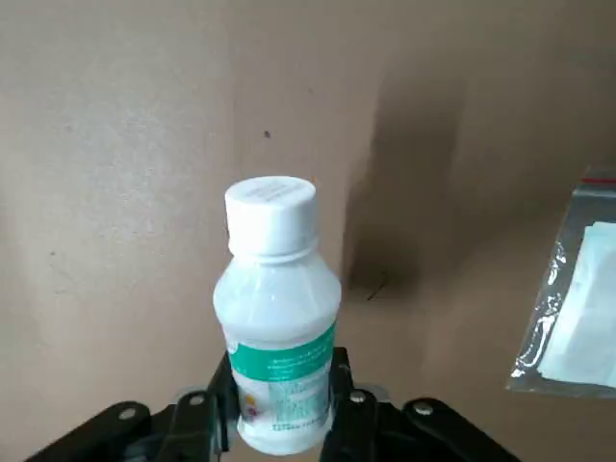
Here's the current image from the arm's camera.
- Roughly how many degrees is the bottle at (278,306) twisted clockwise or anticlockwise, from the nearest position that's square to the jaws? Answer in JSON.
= {"direction": "anticlockwise", "degrees": 3}
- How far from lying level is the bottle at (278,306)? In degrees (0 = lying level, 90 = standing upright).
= 10°
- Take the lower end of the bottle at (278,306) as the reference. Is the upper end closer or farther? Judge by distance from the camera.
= Closer
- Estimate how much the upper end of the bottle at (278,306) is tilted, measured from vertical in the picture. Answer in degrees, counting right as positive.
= -5
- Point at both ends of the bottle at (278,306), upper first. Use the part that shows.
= (266,177) and (291,454)
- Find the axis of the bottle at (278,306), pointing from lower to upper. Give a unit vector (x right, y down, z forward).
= x=-0.06, y=-0.97, z=-0.25
